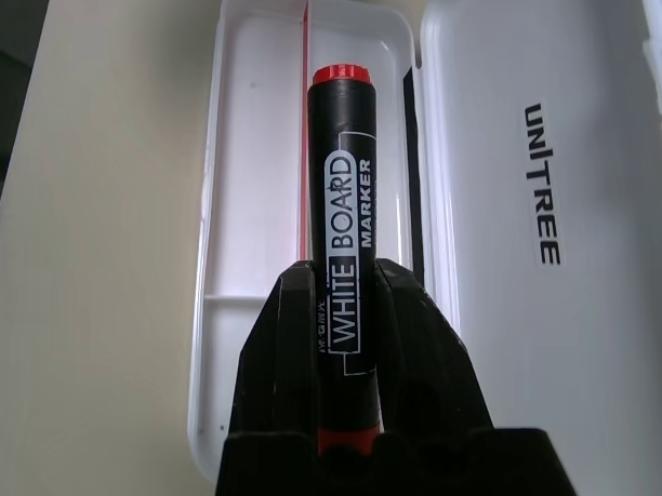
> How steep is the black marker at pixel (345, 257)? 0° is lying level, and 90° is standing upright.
9 deg
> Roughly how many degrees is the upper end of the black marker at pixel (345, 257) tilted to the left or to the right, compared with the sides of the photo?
To the left by 2 deg
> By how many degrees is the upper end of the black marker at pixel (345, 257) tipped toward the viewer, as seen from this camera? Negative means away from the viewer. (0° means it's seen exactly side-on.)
-2
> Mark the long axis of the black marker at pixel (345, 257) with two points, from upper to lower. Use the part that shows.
(339, 64) and (351, 453)
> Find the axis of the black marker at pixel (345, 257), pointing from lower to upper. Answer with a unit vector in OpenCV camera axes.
[-0.03, -1.00, 0.06]
